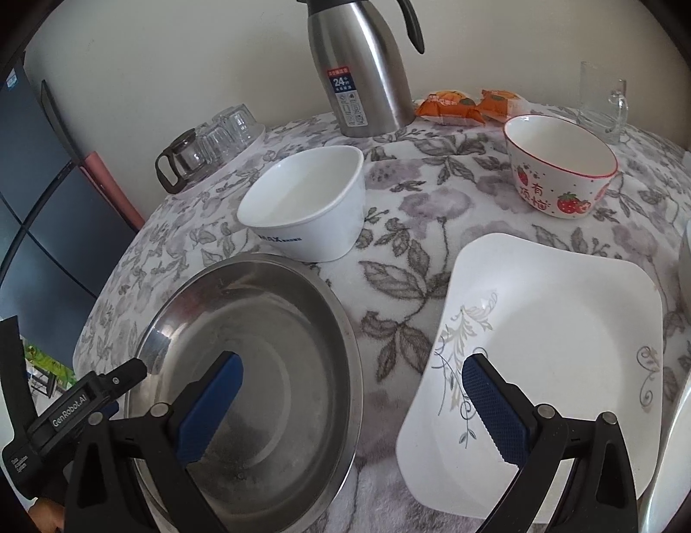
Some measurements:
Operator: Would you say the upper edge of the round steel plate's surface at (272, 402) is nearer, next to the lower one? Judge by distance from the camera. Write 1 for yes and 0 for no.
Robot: 0
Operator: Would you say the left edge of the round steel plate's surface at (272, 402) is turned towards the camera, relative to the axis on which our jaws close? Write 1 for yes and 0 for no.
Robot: 0
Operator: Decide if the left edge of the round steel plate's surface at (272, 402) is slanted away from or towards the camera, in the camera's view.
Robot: Away from the camera.
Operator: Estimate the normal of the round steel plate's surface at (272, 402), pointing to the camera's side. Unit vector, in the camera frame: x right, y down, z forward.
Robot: x=-0.30, y=-0.60, z=-0.74
